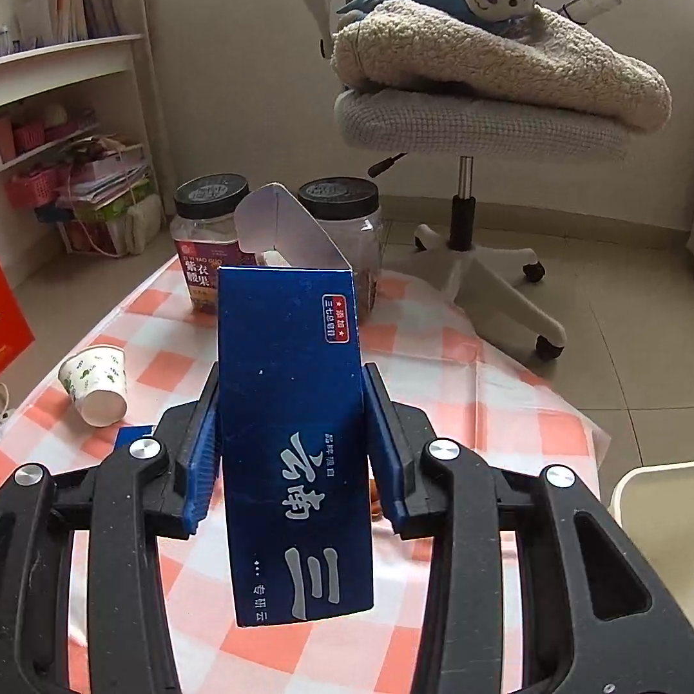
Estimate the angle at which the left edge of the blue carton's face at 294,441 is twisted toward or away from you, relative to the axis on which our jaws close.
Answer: toward me by 8 degrees
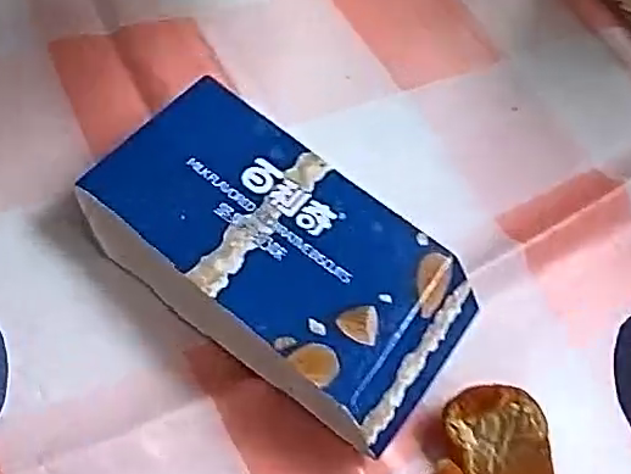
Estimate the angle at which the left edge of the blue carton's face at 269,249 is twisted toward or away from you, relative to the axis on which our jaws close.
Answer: toward me by 10 degrees
